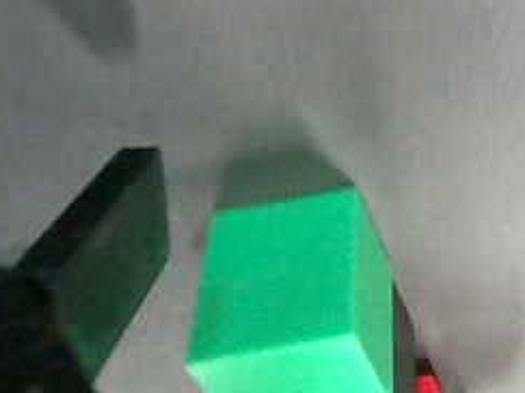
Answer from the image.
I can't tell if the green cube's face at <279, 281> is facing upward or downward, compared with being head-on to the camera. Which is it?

up

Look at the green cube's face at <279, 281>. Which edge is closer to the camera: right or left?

right

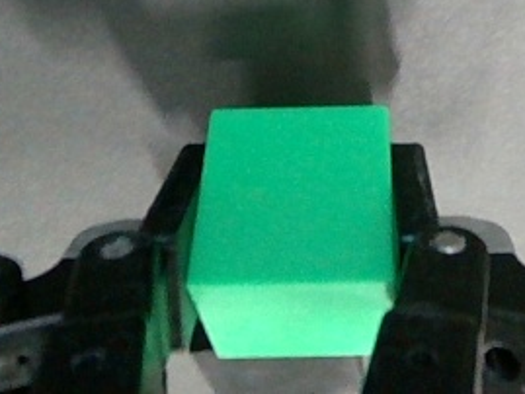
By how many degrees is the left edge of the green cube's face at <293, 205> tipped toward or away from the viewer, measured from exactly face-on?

3 deg away

